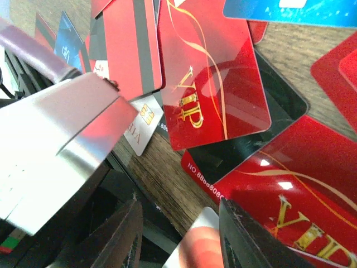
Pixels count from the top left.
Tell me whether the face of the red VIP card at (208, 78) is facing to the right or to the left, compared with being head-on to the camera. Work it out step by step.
Normal (right, down, forward): (-0.69, 0.08, -0.72)
Result: to the left
